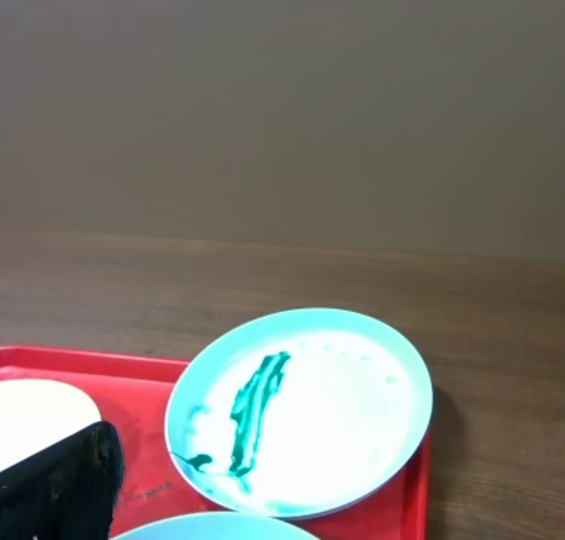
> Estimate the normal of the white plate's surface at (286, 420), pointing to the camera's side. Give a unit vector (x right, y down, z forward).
(-0.12, -0.82, -0.56)
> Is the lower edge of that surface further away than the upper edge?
no
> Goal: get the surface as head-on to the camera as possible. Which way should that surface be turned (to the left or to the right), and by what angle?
turn it right by 9°
